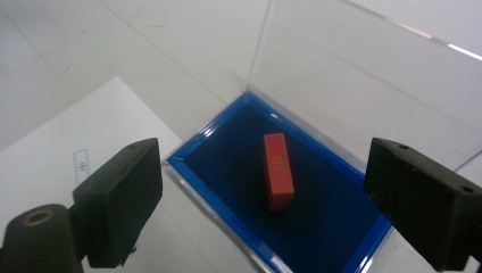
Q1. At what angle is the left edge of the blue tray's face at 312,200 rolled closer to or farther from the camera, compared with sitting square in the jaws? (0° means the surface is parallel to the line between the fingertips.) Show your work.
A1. Normal (right, down, forward): (-0.06, -0.49, -0.87)
Line between the fingertips: (1.00, 0.01, 0.01)
Result: 4° farther

